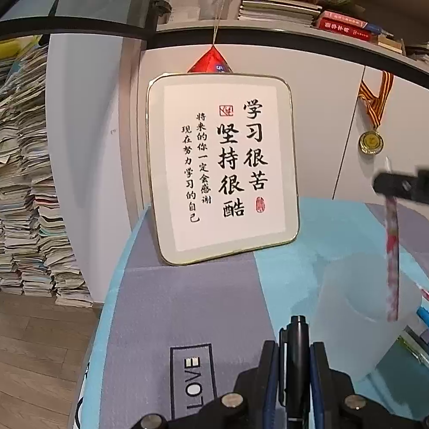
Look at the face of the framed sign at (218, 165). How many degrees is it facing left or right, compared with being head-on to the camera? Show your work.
Normal (right, down, forward): (0.23, 0.03, -0.97)
Result: right by 14°
